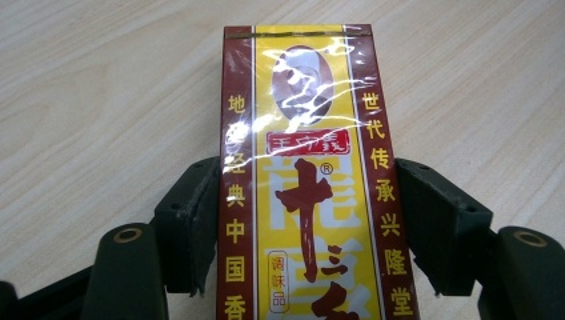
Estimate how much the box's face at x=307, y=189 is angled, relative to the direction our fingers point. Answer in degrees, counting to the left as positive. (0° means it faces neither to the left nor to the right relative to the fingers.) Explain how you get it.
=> Normal (right, down, forward): [0.02, -0.30, -0.95]
Fingers: [0.00, -0.30, 0.95]
Result: -2
